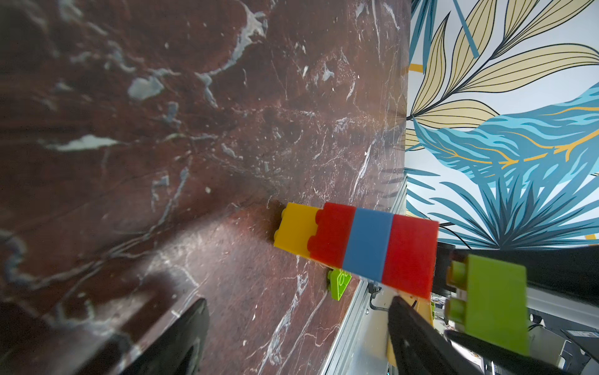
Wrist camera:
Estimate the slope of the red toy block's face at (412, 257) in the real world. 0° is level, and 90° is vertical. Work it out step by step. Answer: Normal (right, down, forward): (-0.41, -0.42, -0.81)
Up: (0.82, 0.11, -0.56)
Result: 86 degrees
